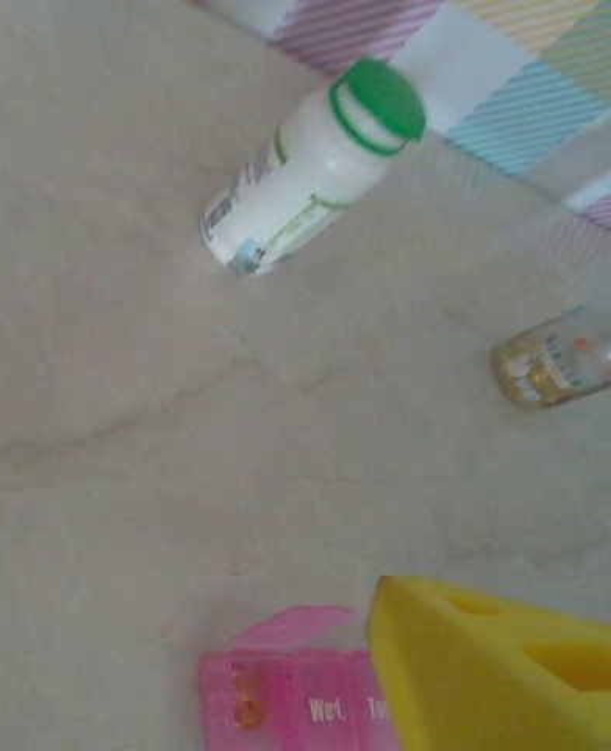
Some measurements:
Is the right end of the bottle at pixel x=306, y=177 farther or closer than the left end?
Closer
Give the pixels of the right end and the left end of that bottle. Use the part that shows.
x=407, y=80 and x=219, y=260
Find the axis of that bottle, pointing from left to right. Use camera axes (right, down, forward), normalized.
x=0.68, y=-0.44, z=-0.58
